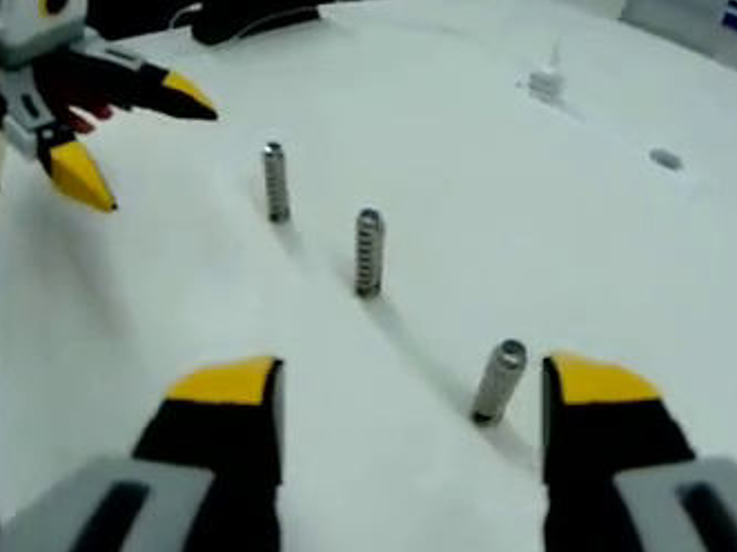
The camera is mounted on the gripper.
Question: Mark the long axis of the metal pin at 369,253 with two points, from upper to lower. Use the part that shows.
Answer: 372,210 and 367,297

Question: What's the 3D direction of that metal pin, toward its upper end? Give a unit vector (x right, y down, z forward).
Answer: [0.04, -0.69, -0.72]

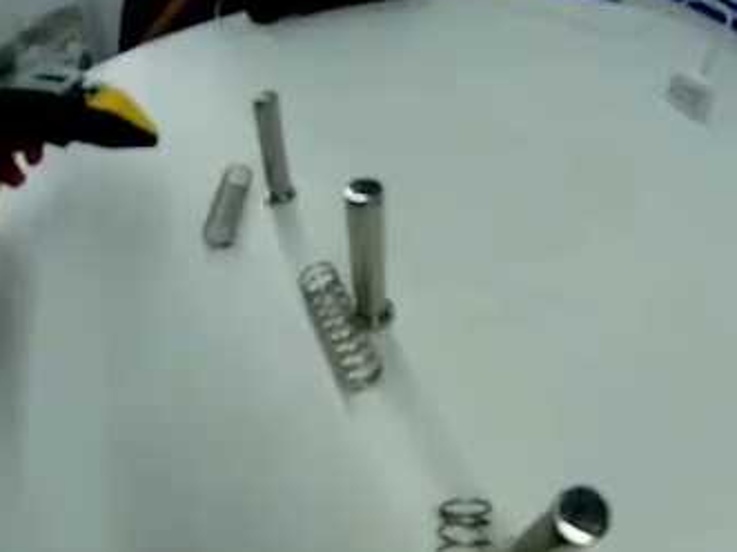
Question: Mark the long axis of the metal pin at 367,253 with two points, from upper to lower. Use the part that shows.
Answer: 364,178 and 372,328

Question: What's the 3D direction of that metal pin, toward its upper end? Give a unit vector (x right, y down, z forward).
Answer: [-0.05, -0.69, -0.72]

